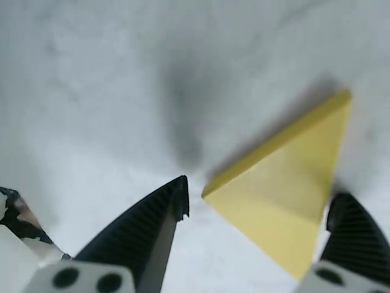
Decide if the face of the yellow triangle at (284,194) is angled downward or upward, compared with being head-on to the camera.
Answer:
Downward
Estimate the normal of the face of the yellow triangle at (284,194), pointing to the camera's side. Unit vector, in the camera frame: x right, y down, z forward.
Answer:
x=-0.19, y=0.52, z=-0.83
